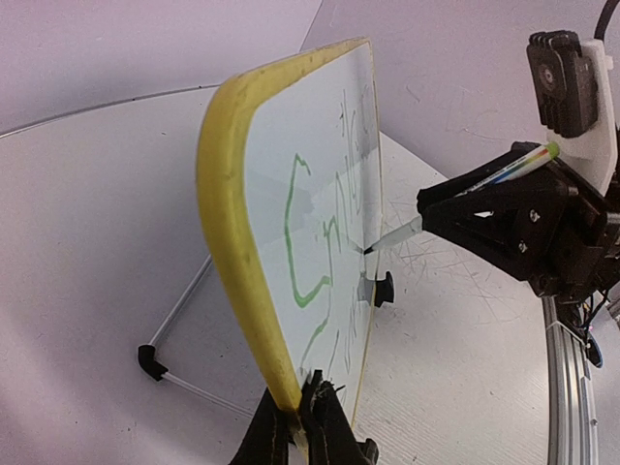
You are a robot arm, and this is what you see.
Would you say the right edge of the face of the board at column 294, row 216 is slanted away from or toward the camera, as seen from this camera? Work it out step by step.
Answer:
Normal (right, down, forward): (0.96, 0.03, -0.28)
Result: Away
